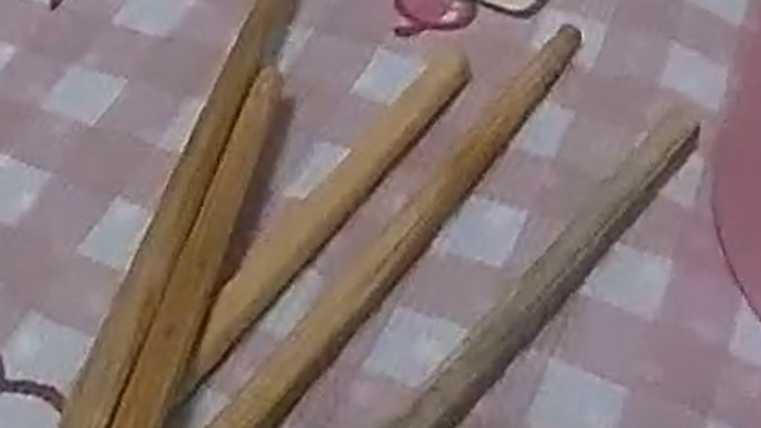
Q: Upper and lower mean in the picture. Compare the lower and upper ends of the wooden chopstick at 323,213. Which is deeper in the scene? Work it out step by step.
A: Ends: upper 464,56; lower 180,370
Axis, lower to upper (right, down, forward): [0.55, -0.64, 0.53]
Result: the upper end
